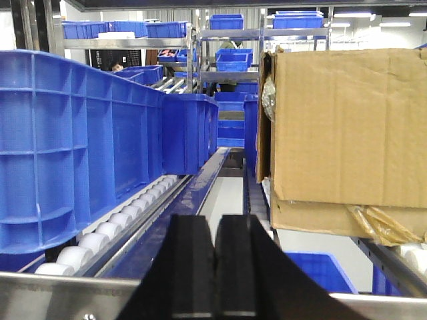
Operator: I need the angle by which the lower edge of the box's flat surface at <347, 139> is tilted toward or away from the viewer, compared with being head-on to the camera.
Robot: Away by 1°
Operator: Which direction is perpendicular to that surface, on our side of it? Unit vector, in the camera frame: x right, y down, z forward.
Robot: x=-0.20, y=0.07, z=-0.98
